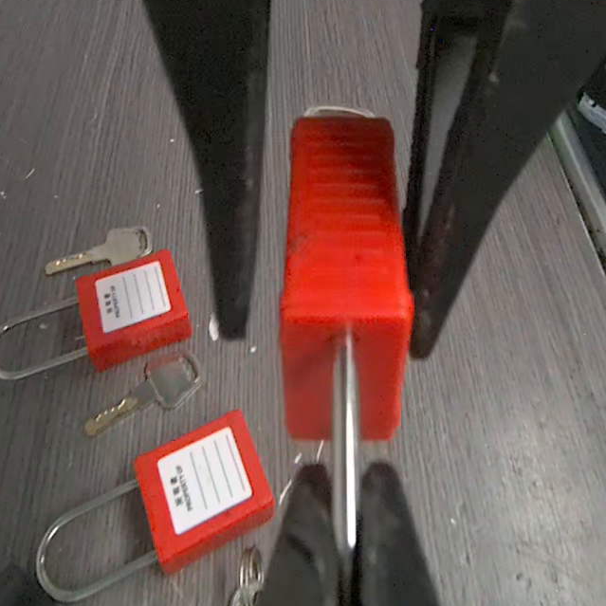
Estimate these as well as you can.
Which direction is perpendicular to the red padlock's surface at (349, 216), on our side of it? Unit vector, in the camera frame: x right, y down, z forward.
[0.00, -0.58, -0.81]
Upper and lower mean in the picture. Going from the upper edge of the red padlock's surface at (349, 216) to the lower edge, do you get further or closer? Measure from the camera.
Closer.
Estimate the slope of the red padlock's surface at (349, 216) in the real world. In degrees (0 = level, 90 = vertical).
6 degrees.
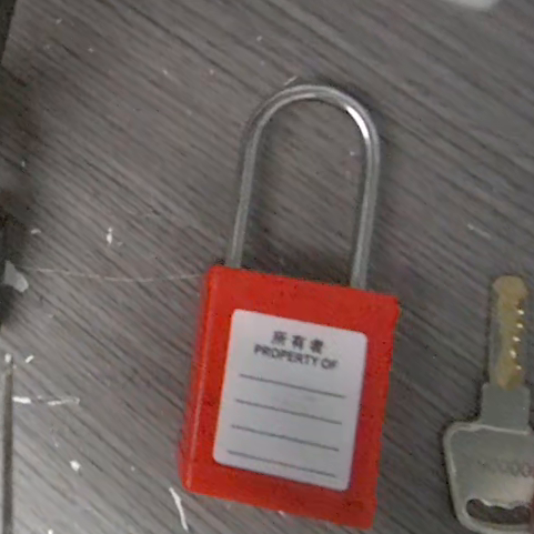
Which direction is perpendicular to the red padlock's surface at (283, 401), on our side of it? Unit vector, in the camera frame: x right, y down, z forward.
[0.18, 0.00, -0.98]
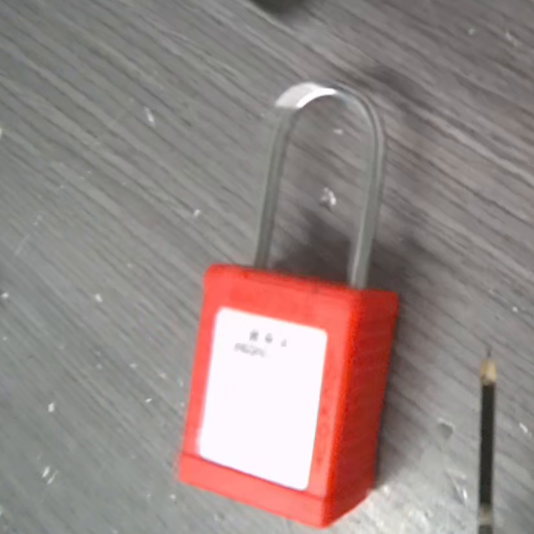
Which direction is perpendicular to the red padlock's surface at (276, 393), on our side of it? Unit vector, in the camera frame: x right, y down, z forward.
[-0.61, -0.03, -0.79]
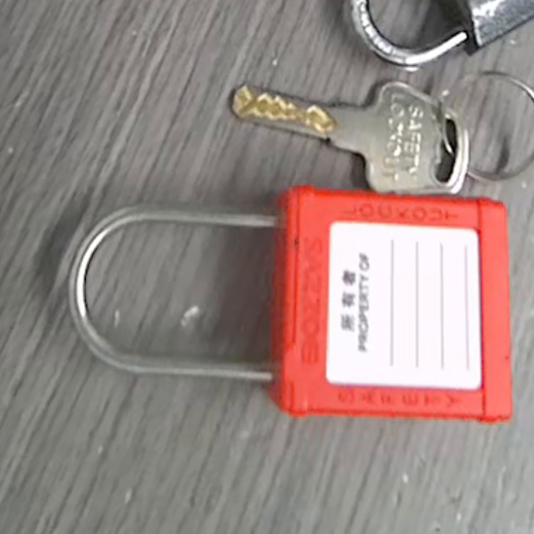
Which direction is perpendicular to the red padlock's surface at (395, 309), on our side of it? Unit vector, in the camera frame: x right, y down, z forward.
[0.16, 0.02, -0.99]
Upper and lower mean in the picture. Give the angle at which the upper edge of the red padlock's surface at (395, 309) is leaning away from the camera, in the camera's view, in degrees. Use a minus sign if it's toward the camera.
-3
